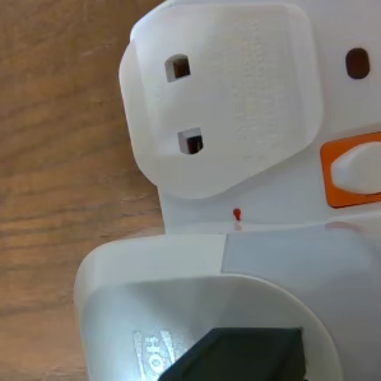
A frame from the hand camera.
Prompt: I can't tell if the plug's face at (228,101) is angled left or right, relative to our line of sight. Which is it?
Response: left

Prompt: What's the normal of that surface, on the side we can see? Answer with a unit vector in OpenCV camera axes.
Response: (-0.32, 0.08, -0.94)

